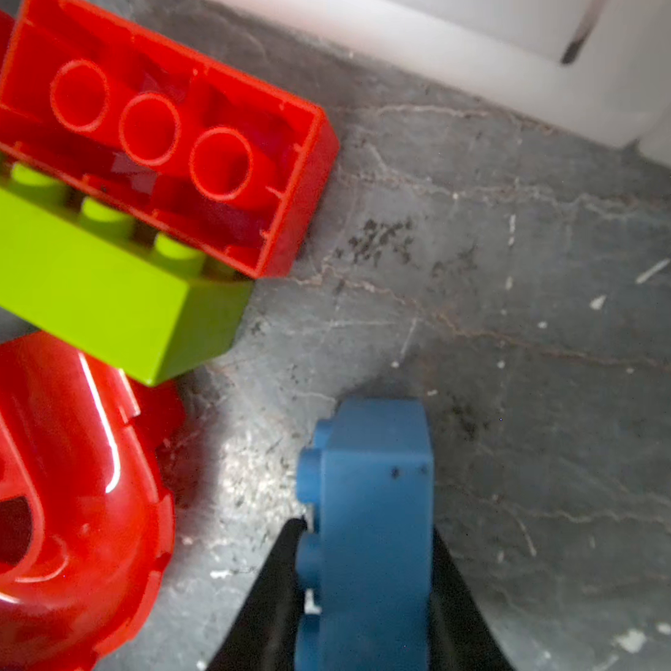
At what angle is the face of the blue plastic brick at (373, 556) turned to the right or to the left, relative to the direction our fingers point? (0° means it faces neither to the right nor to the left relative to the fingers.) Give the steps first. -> Normal (right, down, forward): x=-0.12, y=0.13, z=-0.98
Fingers: x=0.04, y=-0.51, z=0.86
Result: 4° left
